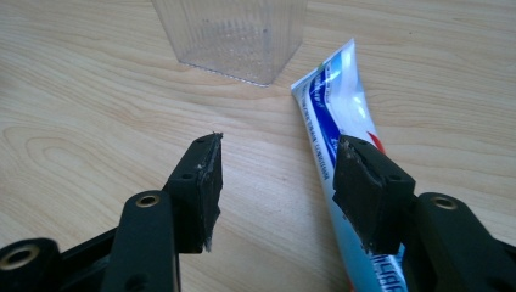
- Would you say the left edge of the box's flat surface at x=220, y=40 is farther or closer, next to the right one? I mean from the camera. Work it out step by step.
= Normal (right, down, forward): x=-0.45, y=0.76, z=-0.46
Result: Farther.
